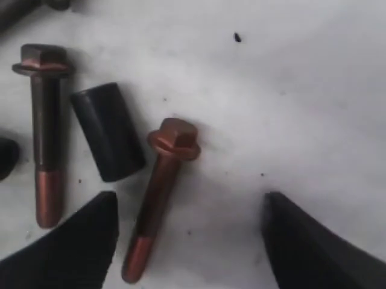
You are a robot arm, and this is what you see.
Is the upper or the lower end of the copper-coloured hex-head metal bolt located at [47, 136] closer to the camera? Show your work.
Ends: upper [44, 44]; lower [50, 227]
Axis, lower to upper (right, down, forward): x=0.11, y=-0.94, z=-0.33
Result: upper
